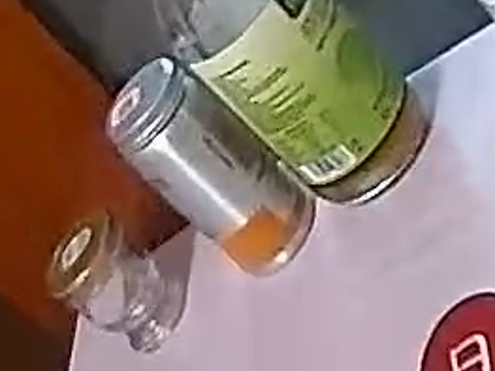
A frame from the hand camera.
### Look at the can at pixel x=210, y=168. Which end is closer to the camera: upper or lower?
upper

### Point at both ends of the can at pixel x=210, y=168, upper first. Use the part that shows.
x=129, y=80 and x=295, y=253

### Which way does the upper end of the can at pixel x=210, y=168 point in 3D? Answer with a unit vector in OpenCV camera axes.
x=-0.66, y=-0.62, z=-0.42

